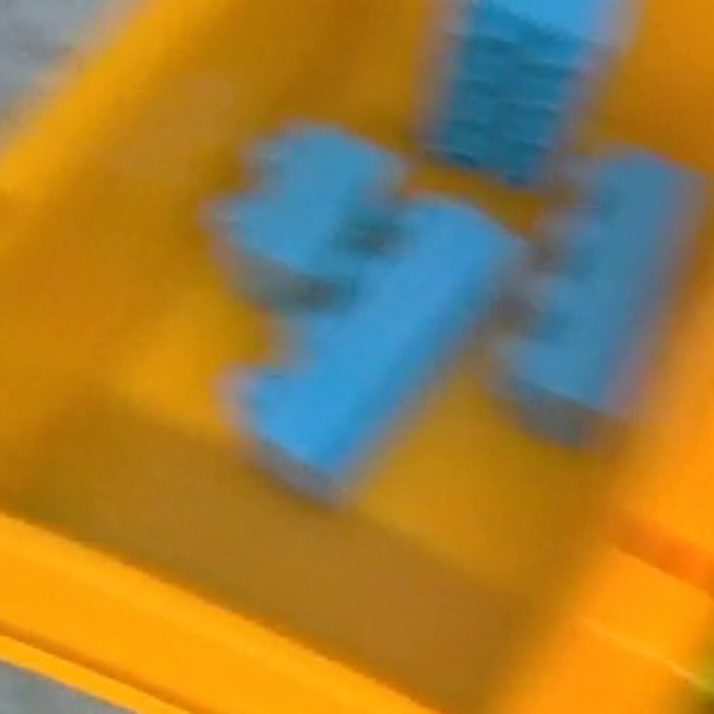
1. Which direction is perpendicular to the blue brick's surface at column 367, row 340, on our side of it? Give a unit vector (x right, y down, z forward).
(-0.02, -0.34, -0.94)
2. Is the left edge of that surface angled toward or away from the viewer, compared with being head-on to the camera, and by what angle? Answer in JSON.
{"direction": "away", "degrees": 1}
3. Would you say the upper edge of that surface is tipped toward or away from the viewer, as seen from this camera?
away
